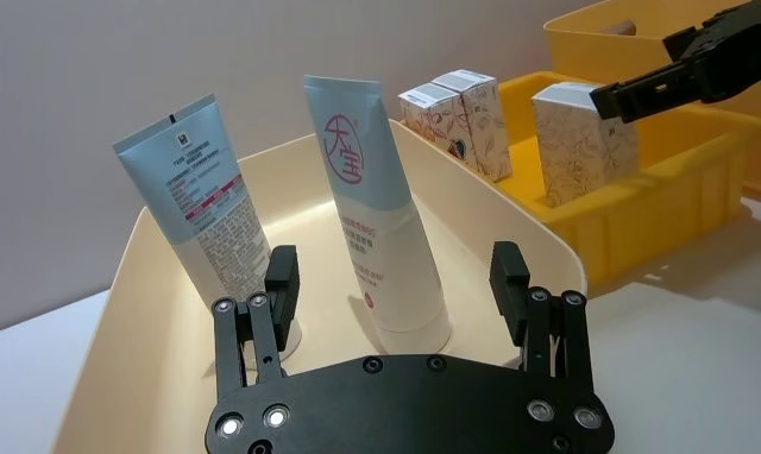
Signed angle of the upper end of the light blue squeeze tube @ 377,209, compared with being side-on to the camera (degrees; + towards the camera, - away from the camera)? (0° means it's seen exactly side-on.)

25

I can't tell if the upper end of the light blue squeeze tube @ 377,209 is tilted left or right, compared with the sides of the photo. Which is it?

Left

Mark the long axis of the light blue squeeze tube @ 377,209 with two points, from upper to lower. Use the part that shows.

337,67 and 418,356

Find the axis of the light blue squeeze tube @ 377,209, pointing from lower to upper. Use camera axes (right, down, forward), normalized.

[-0.24, -0.87, -0.42]

